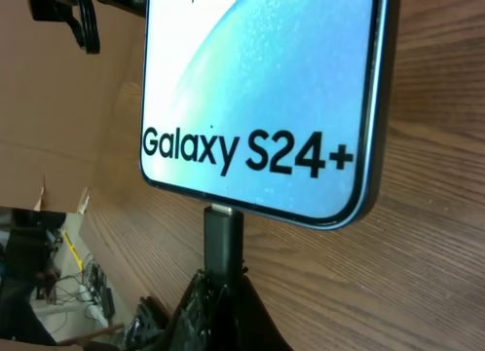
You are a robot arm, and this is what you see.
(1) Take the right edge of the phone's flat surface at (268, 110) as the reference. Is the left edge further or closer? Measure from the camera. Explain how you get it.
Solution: Normal (right, down, forward): (-0.62, -0.01, -0.78)
Result: Further
